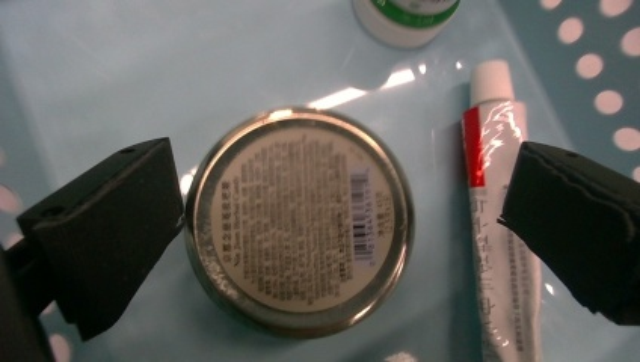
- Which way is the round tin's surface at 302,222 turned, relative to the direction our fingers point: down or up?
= Up.
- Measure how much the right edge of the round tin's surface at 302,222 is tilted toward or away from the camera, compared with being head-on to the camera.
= Away by 4°.
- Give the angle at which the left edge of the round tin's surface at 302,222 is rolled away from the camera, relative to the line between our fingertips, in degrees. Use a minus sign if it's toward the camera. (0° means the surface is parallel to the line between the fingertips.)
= -7
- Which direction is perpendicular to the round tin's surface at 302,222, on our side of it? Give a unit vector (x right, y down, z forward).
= x=0.12, y=-0.09, z=-0.99
